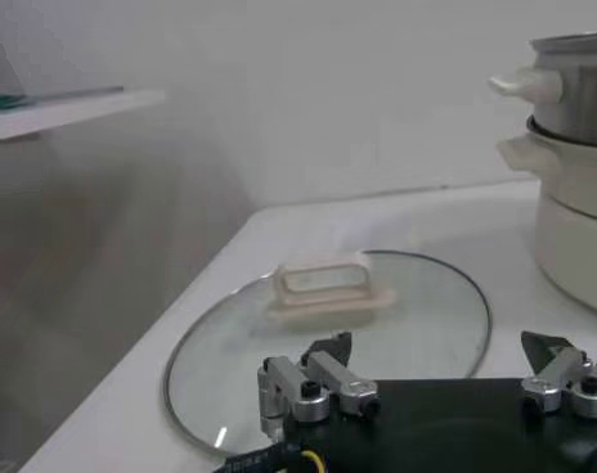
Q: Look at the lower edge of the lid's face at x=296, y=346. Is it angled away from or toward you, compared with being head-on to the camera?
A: toward me
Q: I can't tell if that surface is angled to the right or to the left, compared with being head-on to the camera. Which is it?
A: to the left
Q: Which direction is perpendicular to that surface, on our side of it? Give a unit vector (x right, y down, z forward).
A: (-0.22, -0.90, -0.38)
